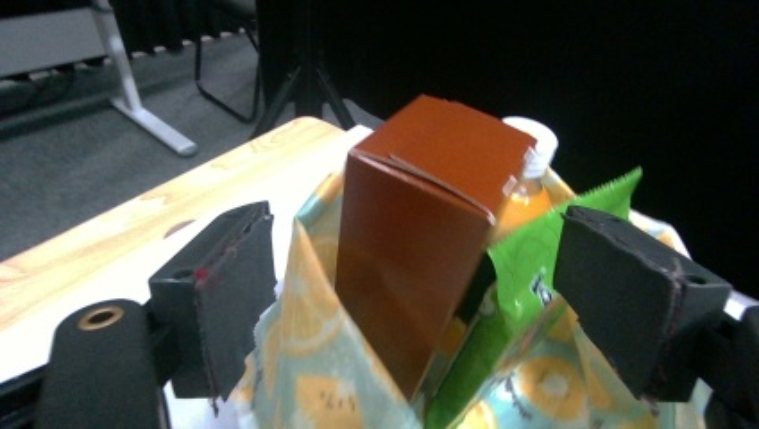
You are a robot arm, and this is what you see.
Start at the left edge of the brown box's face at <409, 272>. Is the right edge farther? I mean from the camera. No.
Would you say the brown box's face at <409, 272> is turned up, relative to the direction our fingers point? No.
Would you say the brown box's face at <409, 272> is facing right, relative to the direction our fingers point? No.
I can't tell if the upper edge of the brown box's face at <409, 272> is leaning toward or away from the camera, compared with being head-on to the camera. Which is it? Toward.
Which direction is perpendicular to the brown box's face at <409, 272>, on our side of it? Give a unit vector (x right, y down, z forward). x=-0.46, y=0.49, z=-0.74
